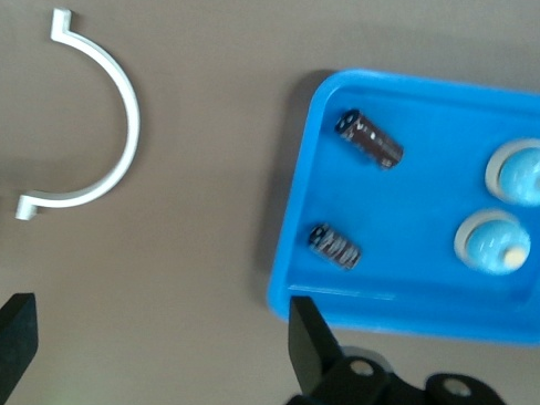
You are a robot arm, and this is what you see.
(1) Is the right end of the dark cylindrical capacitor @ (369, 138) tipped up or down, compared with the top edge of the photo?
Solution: down
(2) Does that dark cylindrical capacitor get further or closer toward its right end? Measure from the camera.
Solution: further
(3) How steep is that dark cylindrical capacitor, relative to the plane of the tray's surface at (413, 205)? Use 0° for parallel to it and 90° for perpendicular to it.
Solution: 2°
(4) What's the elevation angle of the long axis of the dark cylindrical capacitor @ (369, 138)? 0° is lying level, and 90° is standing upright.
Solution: 3°
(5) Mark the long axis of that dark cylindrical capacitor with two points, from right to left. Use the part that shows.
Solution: (398, 162) and (341, 116)
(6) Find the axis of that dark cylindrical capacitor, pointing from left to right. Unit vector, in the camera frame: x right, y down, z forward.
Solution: [0.76, 0.55, 0.36]
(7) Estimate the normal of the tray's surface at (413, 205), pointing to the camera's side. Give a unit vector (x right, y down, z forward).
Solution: [0.20, 0.39, -0.90]
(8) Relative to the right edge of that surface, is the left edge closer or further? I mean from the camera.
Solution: closer
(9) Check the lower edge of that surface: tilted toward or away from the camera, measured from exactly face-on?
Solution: away
